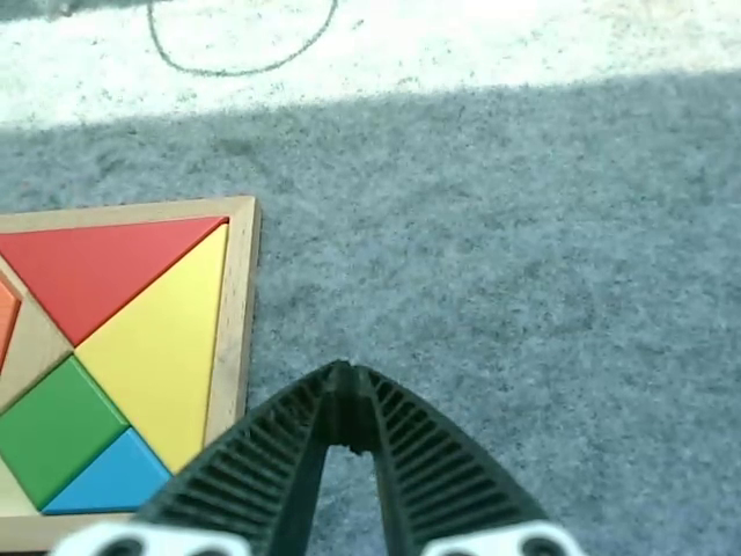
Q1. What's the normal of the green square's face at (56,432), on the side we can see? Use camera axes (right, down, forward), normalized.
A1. (-0.09, -0.41, -0.91)

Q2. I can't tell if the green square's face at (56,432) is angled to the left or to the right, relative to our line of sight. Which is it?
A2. Left.

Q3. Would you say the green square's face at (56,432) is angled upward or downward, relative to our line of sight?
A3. Up.

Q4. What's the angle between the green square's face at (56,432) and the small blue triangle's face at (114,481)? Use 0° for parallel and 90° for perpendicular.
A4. 1°.

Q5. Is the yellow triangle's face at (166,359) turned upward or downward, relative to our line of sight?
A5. Up.

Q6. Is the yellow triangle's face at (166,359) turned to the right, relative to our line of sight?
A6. No.

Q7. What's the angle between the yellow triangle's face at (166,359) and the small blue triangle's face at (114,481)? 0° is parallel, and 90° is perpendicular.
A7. 1°.

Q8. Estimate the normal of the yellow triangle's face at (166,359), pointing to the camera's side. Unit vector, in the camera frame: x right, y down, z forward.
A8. (-0.09, -0.43, -0.90)

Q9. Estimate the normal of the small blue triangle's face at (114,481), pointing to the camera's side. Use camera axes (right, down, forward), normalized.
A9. (-0.11, -0.42, -0.90)

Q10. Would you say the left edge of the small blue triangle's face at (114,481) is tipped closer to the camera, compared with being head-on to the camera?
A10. No.

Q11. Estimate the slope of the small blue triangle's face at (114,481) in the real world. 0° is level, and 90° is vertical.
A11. 2°.

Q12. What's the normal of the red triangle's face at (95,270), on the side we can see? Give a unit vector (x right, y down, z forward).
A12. (-0.12, -0.45, -0.89)

